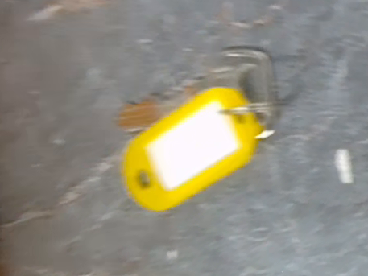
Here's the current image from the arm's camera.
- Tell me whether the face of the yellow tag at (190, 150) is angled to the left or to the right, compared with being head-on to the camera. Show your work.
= Normal (right, down, forward): [-0.63, 0.14, -0.77]
Result: To the left
